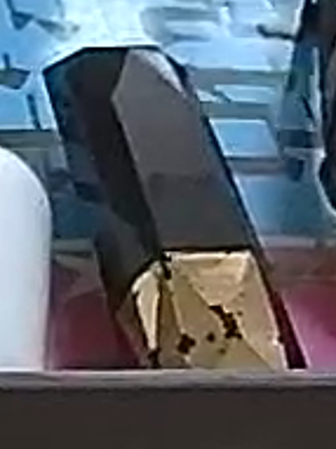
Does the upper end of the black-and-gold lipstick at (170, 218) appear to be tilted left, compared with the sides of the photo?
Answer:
yep
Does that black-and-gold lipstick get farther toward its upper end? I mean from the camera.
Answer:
yep
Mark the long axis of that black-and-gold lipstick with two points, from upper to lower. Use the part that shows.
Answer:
(105, 40) and (231, 397)
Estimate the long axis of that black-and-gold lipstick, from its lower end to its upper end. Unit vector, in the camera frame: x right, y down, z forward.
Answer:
x=-0.22, y=-0.64, z=0.74
